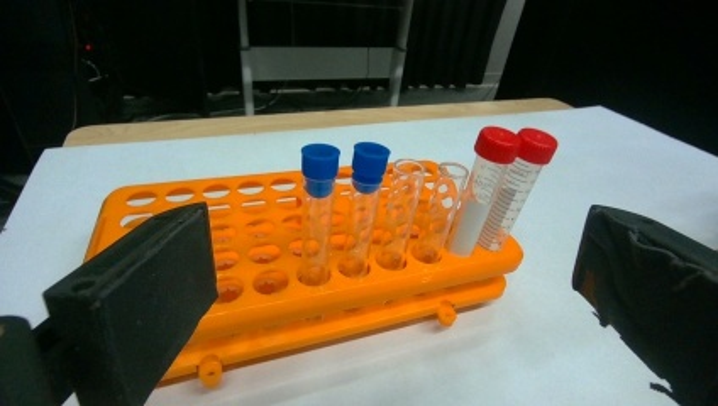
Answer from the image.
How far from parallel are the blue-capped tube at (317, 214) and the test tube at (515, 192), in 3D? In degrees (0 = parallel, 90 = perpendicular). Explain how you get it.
Ends: upper (321, 145); lower (314, 285)
Axis, lower to upper (right, down, forward): x=0.11, y=-0.76, z=-0.64
Other ends: upper (544, 132); lower (487, 249)
Other axis, lower to upper: x=0.13, y=-0.78, z=-0.62
Result: 2°

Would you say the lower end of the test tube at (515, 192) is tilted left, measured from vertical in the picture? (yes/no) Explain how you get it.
Ends: lower (487, 249); upper (544, 132)
Result: yes

